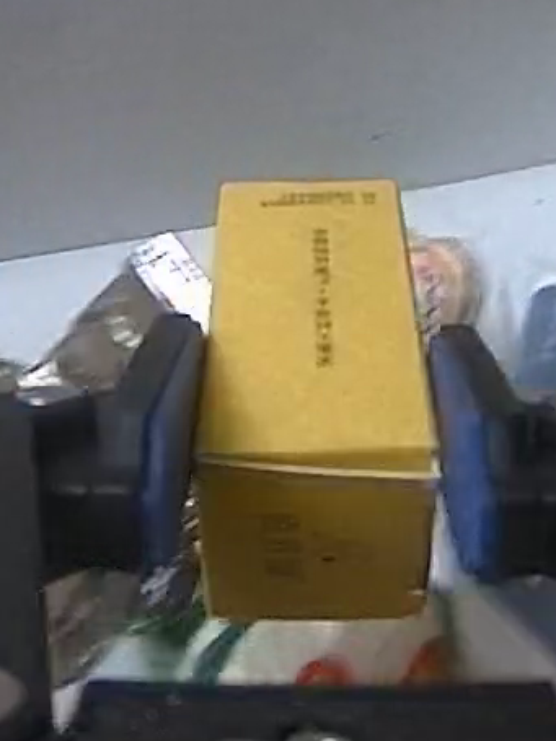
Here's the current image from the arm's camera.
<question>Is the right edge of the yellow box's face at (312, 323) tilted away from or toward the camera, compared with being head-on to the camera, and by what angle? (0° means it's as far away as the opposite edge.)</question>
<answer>0 degrees</answer>
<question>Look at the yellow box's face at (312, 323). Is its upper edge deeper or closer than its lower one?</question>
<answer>Deeper</answer>
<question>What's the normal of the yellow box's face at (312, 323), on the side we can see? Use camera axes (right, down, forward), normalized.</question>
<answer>(-0.02, -0.76, -0.65)</answer>
